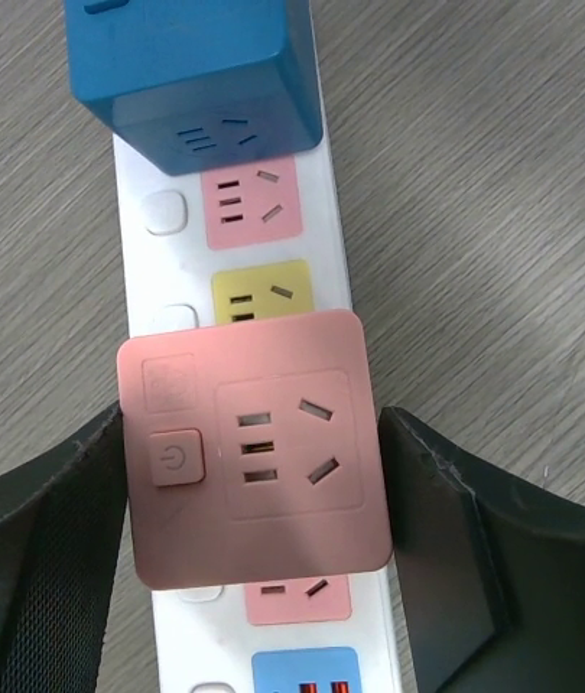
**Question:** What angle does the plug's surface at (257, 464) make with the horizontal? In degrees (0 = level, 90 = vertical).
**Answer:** 4 degrees

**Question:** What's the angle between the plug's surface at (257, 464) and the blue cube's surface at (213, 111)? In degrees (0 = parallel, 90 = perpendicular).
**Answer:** 89 degrees

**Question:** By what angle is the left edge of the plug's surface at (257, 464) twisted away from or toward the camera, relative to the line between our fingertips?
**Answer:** Away by 6 degrees

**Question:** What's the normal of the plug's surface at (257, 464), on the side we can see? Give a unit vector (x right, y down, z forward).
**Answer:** x=-0.07, y=-0.09, z=-0.99

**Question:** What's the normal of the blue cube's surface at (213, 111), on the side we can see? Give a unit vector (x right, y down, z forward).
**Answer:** x=0.13, y=0.99, z=-0.11

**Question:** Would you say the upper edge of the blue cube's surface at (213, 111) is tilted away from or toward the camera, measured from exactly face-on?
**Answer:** Toward

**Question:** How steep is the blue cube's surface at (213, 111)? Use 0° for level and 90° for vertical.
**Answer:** 89 degrees

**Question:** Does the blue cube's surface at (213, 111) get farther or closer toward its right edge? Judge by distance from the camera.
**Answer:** Farther

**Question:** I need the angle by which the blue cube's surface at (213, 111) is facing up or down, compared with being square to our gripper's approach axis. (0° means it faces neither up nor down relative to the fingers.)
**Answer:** Down by 33 degrees

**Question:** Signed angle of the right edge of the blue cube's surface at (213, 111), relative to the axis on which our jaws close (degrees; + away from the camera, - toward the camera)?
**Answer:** 7

